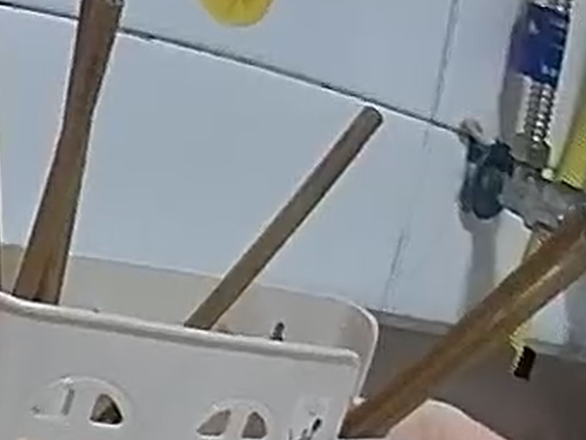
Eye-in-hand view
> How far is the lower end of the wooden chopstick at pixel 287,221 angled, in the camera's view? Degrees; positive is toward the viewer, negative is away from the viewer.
5
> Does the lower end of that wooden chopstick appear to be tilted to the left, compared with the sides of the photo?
yes
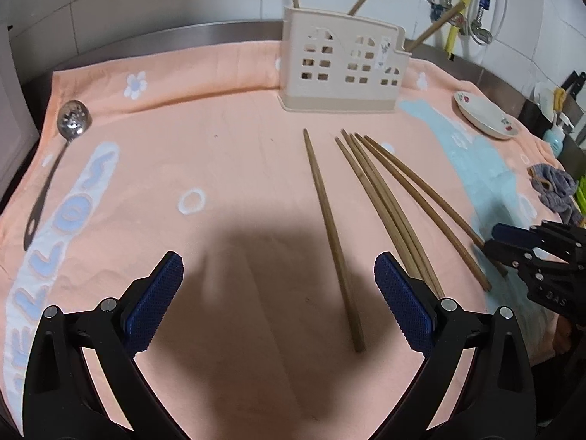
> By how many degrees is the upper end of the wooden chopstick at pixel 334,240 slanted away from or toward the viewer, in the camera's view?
away from the viewer by 36°
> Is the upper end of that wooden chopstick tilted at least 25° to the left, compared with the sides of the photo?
no
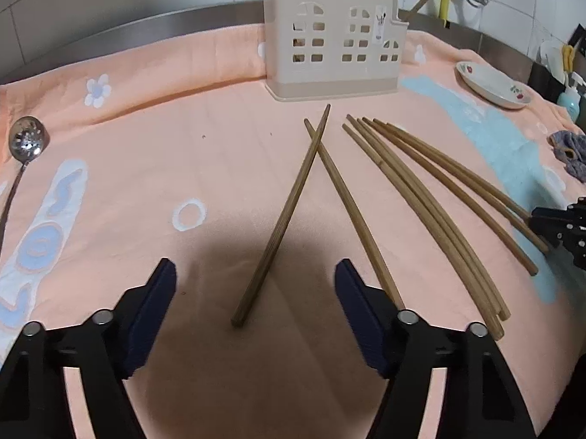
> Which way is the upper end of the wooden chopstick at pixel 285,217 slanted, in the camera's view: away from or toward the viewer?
away from the viewer
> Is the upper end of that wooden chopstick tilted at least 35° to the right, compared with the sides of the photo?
no
